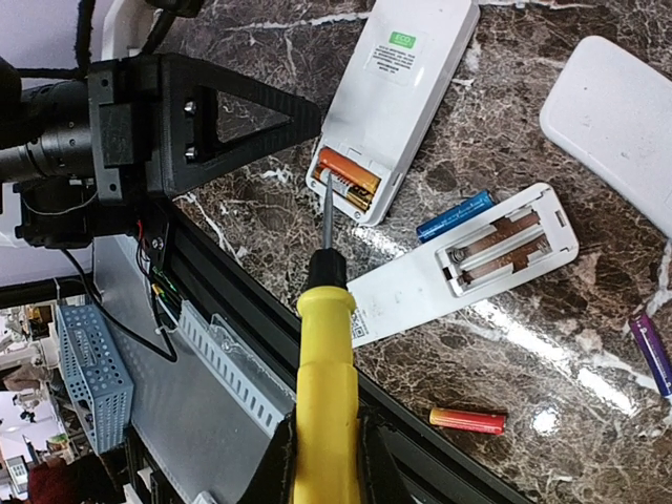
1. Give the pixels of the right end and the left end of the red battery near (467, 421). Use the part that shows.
(505, 425) and (429, 416)
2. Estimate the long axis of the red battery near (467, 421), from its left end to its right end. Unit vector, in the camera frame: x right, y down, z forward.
(0.79, -0.07, -0.61)
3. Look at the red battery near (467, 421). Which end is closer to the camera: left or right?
Right.
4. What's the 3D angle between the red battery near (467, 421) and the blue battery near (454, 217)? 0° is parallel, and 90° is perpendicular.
21°.
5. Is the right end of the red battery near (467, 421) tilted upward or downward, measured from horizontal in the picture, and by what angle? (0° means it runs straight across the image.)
7° down.
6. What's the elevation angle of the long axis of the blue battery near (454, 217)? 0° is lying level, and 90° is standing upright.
0°.
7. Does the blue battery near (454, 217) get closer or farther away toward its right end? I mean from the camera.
Closer.
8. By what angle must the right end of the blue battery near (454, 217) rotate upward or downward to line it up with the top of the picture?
Turn it 30° down.
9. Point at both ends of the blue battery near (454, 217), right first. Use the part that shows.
(491, 196) and (418, 237)
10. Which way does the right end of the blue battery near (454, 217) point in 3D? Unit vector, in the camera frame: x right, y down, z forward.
(0.69, -0.42, -0.59)
